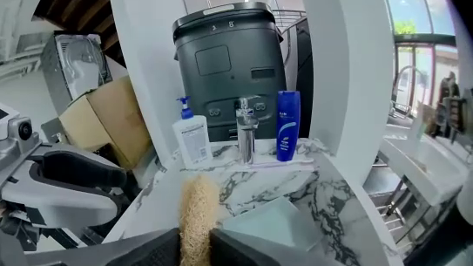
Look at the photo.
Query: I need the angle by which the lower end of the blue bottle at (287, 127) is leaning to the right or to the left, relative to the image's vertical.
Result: 5 deg to the left
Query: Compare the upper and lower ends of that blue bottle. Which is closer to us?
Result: The upper end
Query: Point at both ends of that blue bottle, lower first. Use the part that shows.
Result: (283, 162) and (289, 90)
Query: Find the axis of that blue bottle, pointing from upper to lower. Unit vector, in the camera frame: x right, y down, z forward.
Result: x=0.06, y=0.94, z=0.33
